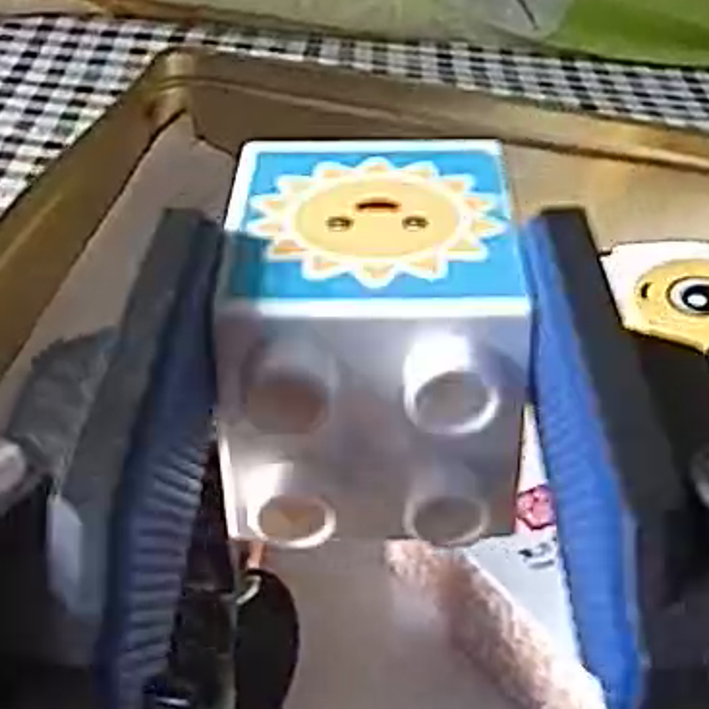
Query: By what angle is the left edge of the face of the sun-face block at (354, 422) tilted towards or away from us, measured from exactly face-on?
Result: 3 deg away from us
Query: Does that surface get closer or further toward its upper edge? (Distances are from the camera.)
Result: closer
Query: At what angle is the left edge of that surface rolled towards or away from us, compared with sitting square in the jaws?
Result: 3 deg away from us
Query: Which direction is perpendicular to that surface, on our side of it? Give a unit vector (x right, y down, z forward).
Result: (-0.04, 0.54, -0.84)
